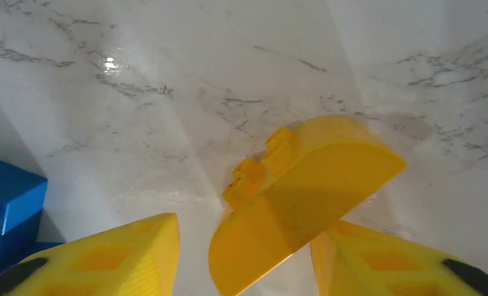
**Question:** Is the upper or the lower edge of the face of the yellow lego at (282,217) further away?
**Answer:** The lower edge.

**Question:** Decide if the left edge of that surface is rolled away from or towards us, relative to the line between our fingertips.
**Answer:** Away from us.

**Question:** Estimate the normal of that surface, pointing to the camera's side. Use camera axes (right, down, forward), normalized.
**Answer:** [-0.19, 0.29, -0.94]

